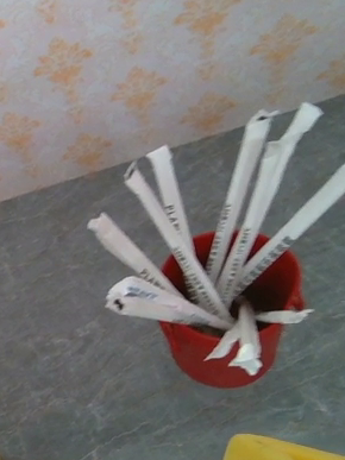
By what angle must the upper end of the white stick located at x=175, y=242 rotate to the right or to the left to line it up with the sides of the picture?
turn it 32° to the right
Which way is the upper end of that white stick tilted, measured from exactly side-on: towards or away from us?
towards us
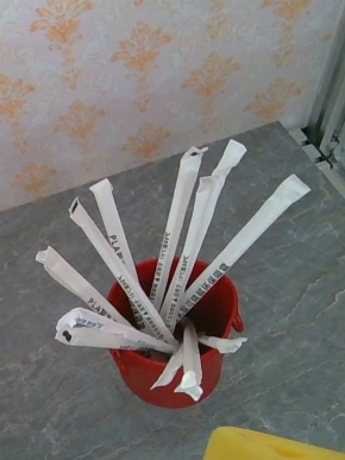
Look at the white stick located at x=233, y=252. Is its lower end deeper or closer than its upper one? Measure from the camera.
deeper
